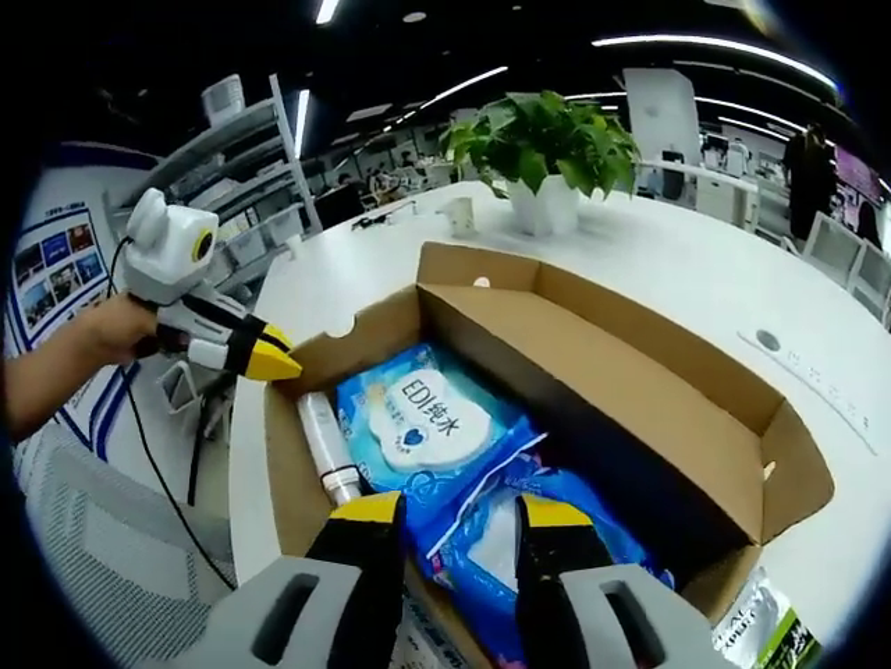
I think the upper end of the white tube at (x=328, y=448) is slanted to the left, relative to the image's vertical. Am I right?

yes

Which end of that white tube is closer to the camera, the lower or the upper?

the lower end

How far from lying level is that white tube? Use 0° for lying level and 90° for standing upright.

10 degrees

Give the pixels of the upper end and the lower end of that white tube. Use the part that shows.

(x=309, y=393) and (x=350, y=501)

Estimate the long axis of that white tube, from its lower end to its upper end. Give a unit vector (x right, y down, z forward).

x=-0.51, y=-0.54, z=0.66

